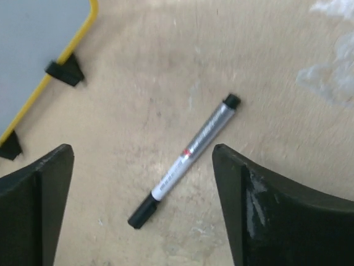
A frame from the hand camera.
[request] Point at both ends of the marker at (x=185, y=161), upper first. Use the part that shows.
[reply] (x=237, y=96) and (x=131, y=226)
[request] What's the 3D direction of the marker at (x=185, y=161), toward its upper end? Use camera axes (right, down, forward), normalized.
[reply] x=0.55, y=-0.73, z=-0.40
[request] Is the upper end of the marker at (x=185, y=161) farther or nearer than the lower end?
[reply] nearer
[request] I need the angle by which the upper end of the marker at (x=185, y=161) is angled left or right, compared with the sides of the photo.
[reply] 39 degrees right
